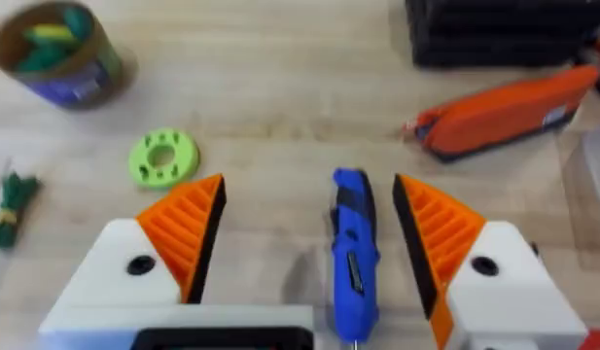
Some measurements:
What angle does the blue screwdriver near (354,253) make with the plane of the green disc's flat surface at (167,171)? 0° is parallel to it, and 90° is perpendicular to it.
2 degrees
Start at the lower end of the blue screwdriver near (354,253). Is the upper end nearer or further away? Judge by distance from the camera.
further away
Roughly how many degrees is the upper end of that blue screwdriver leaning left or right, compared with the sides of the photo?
left by 2 degrees
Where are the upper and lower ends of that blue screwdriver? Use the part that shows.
(351,168) and (358,348)
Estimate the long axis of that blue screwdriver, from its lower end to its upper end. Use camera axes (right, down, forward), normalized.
(0.03, -0.91, 0.42)
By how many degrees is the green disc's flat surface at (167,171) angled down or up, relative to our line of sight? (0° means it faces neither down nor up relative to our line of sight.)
up by 26 degrees
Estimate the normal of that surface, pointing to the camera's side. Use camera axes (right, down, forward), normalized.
(-0.06, -0.40, -0.92)
